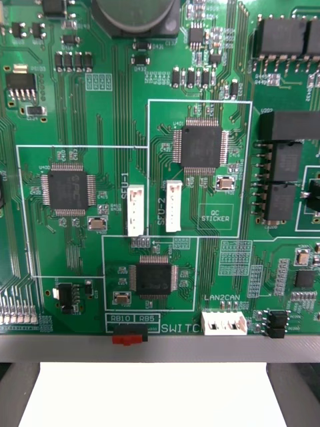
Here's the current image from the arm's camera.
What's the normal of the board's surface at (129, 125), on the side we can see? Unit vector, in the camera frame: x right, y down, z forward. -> [0.03, 0.28, -0.96]
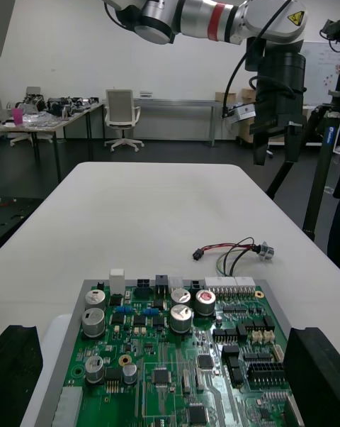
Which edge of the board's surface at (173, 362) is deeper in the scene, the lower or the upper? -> upper
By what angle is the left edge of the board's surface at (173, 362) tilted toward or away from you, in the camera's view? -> 4° toward
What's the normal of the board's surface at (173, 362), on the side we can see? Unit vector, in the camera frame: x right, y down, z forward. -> [0.04, -0.89, -0.46]
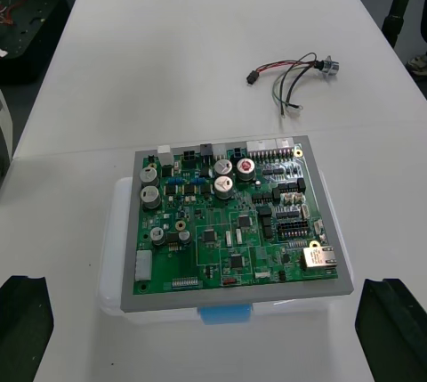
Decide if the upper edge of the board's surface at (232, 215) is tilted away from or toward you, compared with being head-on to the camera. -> away
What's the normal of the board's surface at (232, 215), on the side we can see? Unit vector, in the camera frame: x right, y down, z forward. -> [-0.07, -0.47, -0.88]
